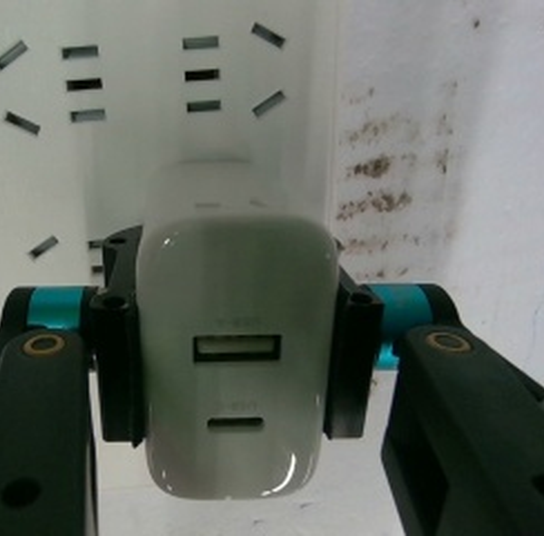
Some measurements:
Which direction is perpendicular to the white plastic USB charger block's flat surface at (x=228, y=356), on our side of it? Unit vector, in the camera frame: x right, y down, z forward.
(0.20, 0.31, -0.93)
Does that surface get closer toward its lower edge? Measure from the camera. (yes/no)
No.
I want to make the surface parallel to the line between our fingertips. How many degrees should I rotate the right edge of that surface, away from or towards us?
0 degrees.
